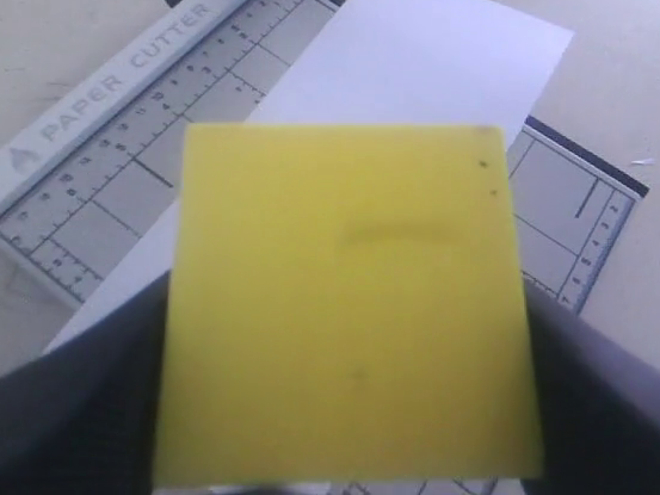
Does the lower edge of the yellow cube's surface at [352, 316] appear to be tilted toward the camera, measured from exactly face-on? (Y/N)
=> Y
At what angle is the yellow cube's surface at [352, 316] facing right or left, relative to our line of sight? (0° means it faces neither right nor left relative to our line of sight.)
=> 2 degrees right.
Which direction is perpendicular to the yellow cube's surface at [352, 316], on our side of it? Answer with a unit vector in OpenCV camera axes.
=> (0.01, -0.27, -0.96)
